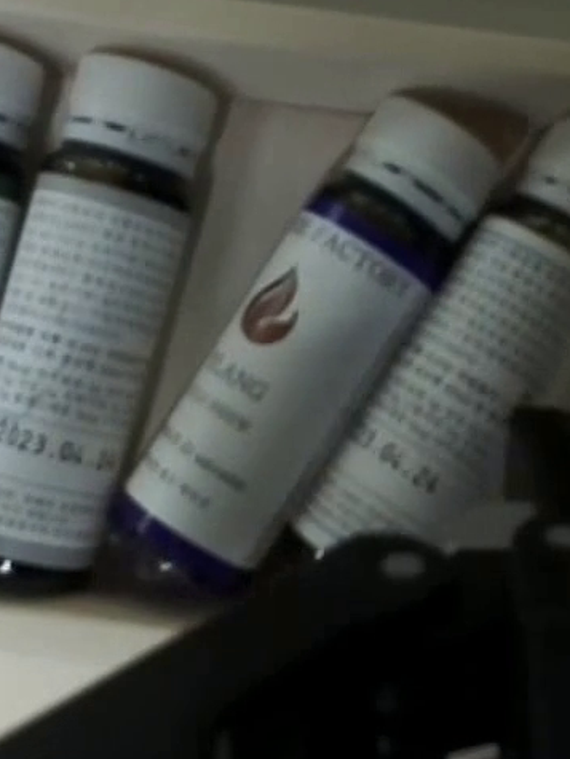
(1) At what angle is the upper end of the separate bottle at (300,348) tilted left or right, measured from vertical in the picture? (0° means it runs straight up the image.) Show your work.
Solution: Ends: upper (442,114); lower (156,583)
Result: Right by 31 degrees
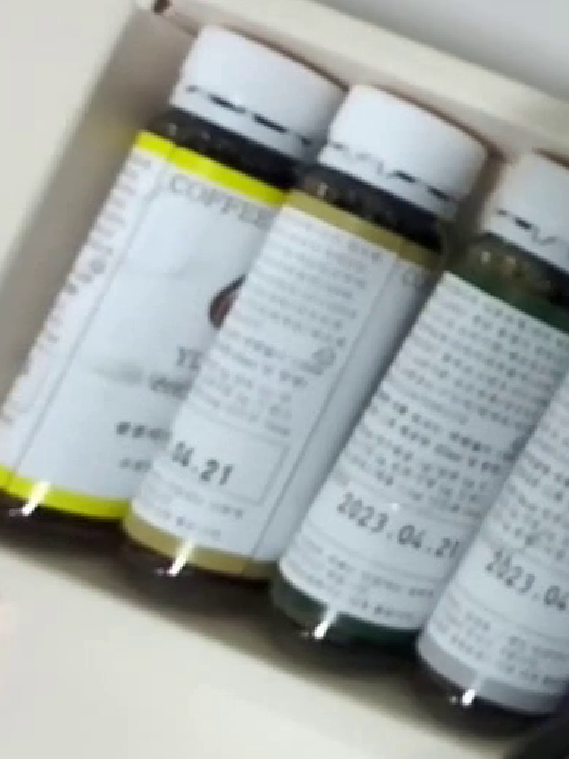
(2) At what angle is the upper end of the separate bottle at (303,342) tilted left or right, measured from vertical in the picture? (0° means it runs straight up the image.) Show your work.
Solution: Ends: upper (416,106); lower (178,600)
Result: Right by 26 degrees
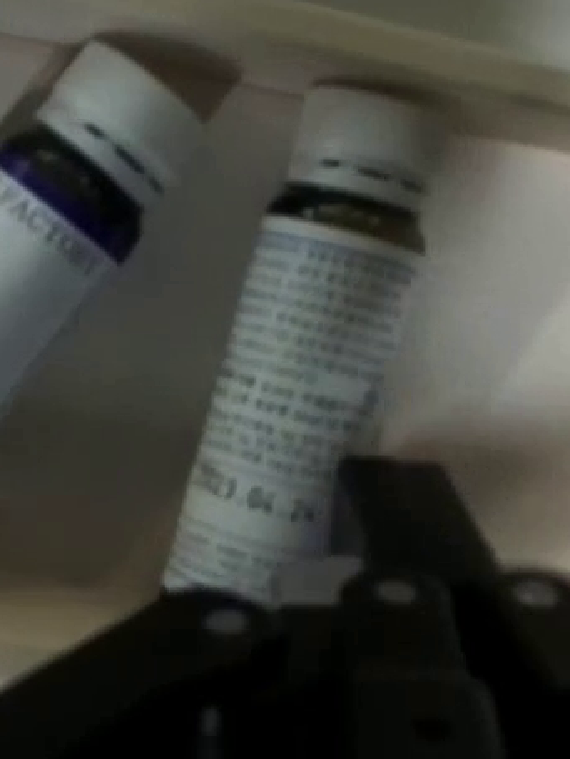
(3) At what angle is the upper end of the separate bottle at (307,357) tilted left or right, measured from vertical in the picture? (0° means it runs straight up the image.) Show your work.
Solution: Ends: upper (391,98); lower (226,608)
Result: Right by 18 degrees
